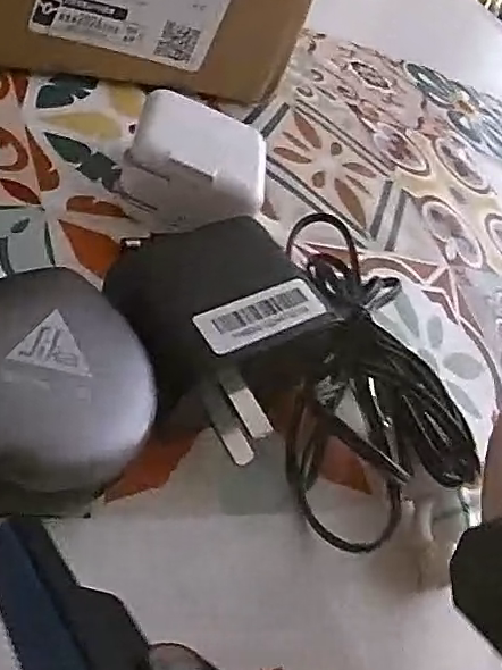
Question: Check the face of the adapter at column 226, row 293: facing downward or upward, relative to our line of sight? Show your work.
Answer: Normal (right, down, forward): (0.30, -0.63, -0.72)
Result: Upward

